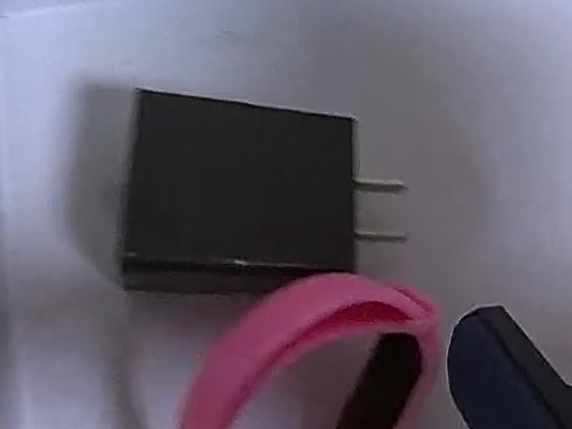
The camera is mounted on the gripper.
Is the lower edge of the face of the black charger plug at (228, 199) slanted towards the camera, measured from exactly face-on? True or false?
true
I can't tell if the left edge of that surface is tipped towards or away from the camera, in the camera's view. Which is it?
towards
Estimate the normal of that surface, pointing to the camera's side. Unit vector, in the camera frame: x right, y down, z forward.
[0.23, -0.26, -0.94]
